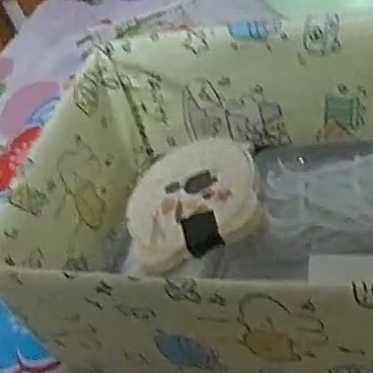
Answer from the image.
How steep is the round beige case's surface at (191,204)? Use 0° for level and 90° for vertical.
7 degrees
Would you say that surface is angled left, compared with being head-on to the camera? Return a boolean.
True
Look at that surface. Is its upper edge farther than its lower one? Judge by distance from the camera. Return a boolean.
True
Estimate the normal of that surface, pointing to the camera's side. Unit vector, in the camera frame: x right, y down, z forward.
(-0.44, -0.62, -0.65)
